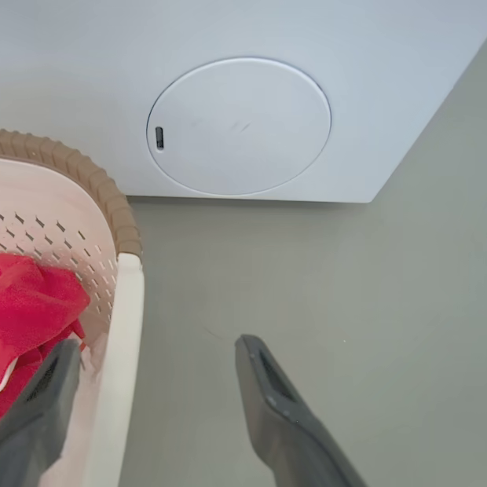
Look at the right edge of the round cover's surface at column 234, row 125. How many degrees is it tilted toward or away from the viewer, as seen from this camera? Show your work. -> Normal (right, down, forward): [0.00, 0.88, -0.48]
Result: 1° away from the viewer.
